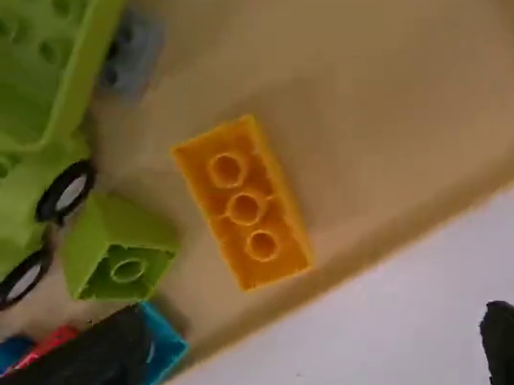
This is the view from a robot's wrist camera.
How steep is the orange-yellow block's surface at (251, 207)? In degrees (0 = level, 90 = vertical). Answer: 3 degrees
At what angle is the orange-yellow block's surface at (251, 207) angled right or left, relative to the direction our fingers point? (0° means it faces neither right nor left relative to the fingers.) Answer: 1 degree left
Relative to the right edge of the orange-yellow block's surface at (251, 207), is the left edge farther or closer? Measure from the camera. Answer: farther
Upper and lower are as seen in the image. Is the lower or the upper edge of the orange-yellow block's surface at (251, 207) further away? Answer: the lower edge
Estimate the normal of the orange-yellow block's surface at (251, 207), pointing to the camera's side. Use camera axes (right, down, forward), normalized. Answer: [-0.17, 0.24, -0.95]
